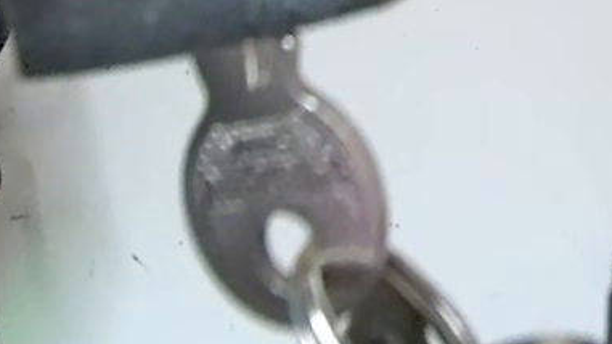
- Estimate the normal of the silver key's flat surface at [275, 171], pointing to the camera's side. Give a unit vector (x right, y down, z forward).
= (-0.29, 0.45, -0.84)
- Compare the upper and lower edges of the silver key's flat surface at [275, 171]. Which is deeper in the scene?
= the lower edge
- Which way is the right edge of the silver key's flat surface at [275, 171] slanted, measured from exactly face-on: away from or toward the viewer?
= toward the viewer
